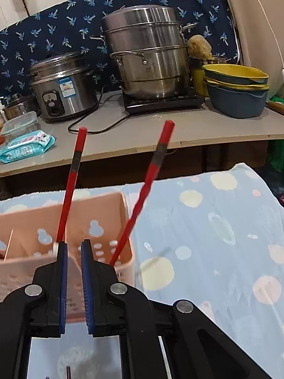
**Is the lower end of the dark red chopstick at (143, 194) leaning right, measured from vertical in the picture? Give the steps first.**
Ends: lower (110, 265); upper (170, 120)
Result: no

